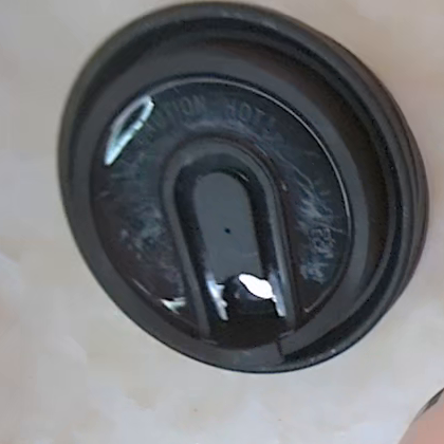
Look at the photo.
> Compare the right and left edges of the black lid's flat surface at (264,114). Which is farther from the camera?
left
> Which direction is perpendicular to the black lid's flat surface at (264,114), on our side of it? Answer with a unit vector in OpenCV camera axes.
(-0.32, 0.17, -0.93)
